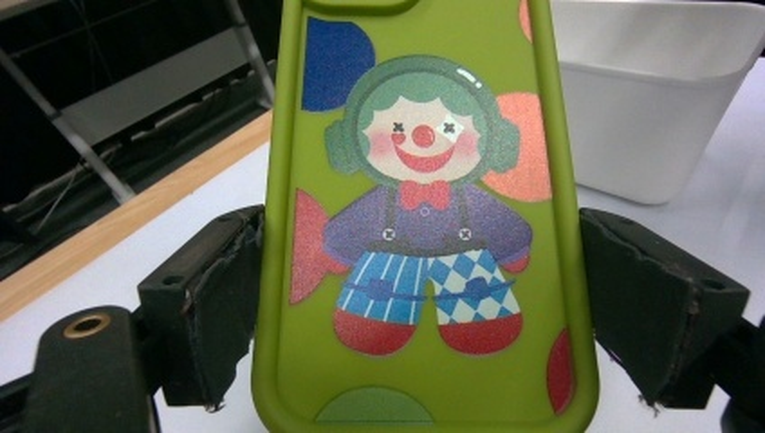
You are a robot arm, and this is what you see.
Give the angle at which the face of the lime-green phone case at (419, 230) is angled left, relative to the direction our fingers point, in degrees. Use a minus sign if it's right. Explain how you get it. Normal (right, down, forward): x=-0.01, y=-0.25, z=-0.97
Fingers: x=0.00, y=-0.30, z=0.95
Result: 1
